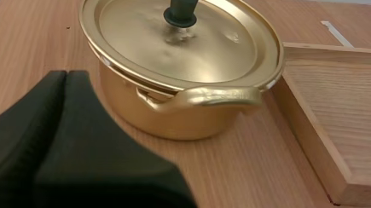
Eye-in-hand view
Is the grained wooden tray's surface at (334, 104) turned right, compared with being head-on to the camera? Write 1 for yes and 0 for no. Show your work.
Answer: Normal (right, down, forward): (0.20, -0.68, -0.71)
Result: 1
